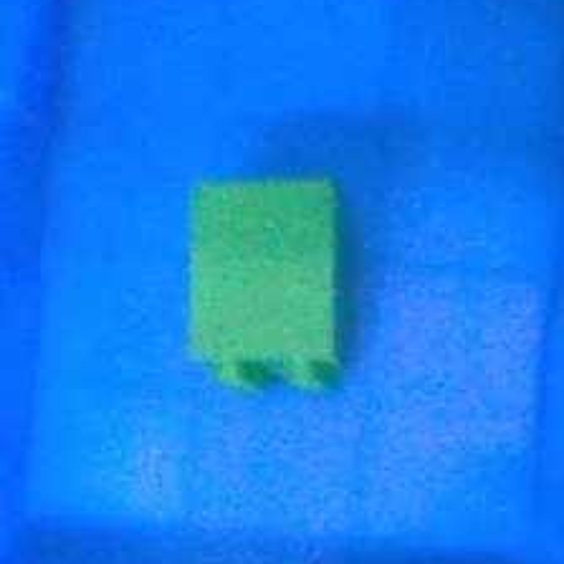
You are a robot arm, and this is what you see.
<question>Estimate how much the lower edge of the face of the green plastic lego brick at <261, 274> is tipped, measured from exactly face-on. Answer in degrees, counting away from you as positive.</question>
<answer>-14</answer>
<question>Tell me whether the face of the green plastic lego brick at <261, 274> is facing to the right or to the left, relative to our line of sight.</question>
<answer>Left</answer>
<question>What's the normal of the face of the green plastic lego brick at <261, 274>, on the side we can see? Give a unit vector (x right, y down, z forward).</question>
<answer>(-0.16, -0.24, -0.96)</answer>
